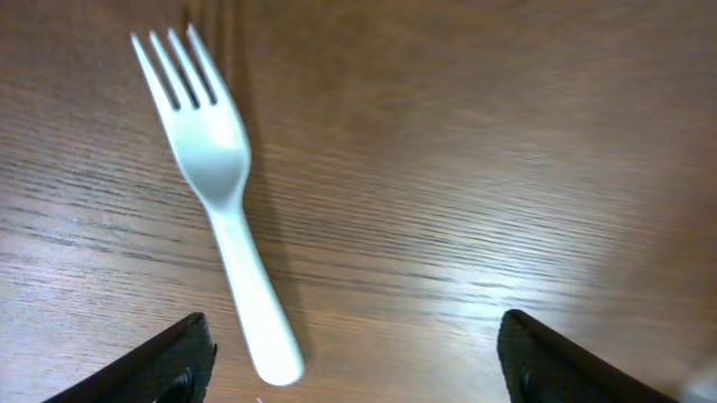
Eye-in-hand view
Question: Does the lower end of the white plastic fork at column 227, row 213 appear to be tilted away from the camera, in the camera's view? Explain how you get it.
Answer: Ends: lower column 284, row 386; upper column 168, row 28
Axis, upper to lower (right, down, forward): x=0.11, y=0.88, z=0.46
Result: yes

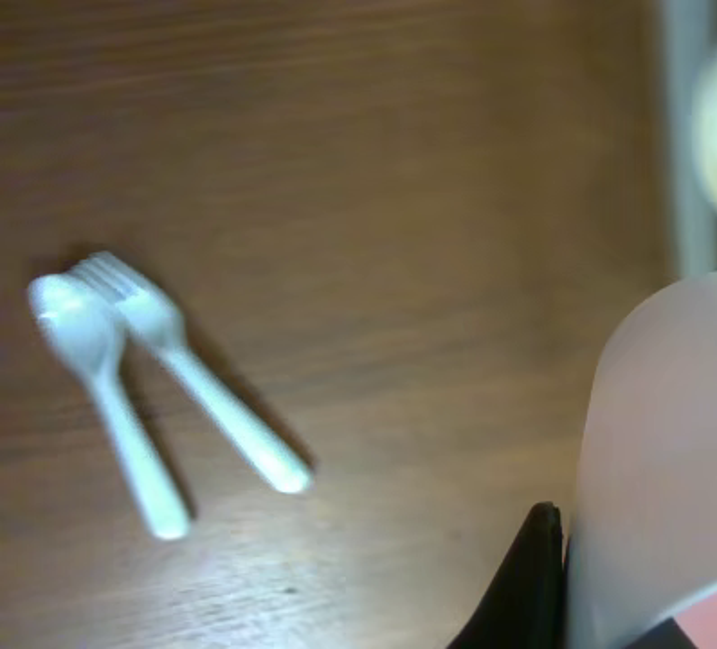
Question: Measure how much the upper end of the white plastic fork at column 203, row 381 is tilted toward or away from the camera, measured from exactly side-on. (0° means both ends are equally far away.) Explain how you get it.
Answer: Ends: upper column 94, row 254; lower column 298, row 492
Axis, lower to upper (right, down, forward): x=-0.57, y=-0.82, z=-0.09
Result: 2° toward

